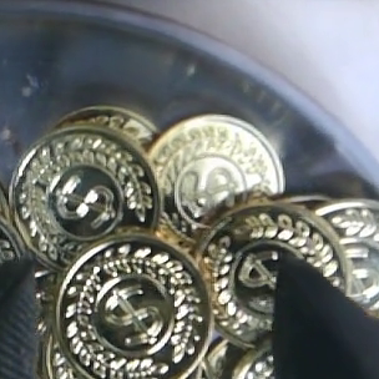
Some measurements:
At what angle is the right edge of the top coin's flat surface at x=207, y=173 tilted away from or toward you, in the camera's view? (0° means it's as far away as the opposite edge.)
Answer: 12° away.
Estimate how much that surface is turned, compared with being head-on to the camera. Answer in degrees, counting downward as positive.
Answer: 3
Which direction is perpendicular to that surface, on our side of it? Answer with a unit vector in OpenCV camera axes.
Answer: [0.17, 0.07, -0.98]
